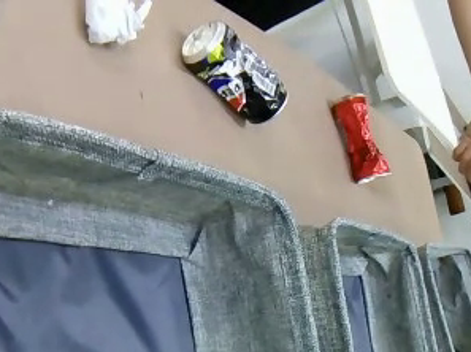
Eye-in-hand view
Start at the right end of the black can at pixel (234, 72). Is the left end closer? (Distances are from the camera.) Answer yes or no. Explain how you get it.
Ends: left (192, 32); right (275, 114)
Axis, right to left (right, down, forward): (-0.61, -0.54, -0.58)
Result: Yes

